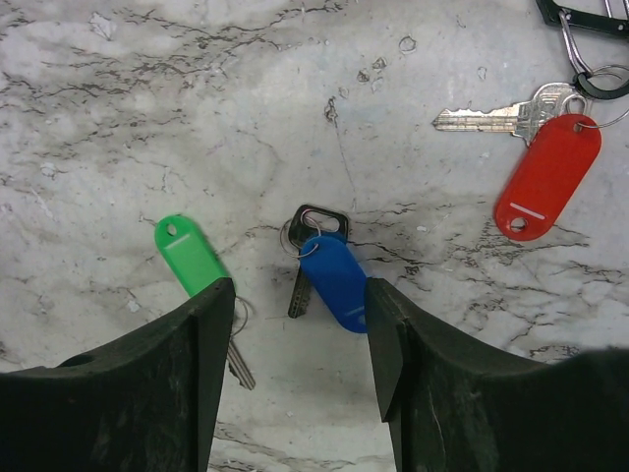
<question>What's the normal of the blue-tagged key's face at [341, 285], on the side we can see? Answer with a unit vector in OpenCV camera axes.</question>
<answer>[-0.20, 0.34, -0.92]</answer>
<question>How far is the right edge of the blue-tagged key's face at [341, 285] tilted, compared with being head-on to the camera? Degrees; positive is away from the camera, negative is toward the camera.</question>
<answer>-9</answer>
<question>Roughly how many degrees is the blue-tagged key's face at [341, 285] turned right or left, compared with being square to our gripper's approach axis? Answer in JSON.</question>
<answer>{"direction": "left", "degrees": 14}</answer>
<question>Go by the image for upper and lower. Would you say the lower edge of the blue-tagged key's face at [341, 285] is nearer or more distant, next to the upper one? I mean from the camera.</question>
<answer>More distant.</answer>
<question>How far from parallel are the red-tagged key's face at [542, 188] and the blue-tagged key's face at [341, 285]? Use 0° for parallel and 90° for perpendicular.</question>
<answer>3 deg.</answer>
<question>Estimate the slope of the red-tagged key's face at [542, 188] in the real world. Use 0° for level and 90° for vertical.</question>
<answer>4 deg.</answer>
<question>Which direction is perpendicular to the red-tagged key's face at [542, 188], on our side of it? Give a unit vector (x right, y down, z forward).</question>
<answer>[-0.22, 0.29, -0.93]</answer>
